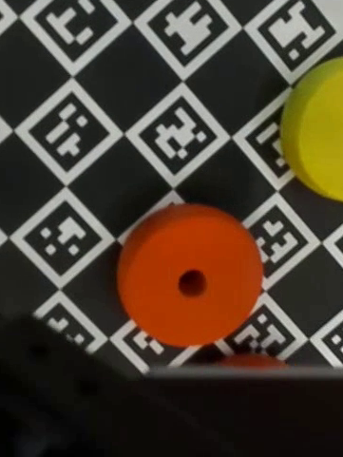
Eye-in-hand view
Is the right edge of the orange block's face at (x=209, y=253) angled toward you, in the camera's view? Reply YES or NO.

NO

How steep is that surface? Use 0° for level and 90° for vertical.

1°

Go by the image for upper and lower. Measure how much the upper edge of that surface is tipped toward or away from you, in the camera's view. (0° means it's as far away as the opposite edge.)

Toward me by 23°

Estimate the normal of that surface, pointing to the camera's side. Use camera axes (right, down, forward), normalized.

x=0.25, y=0.34, z=-0.91

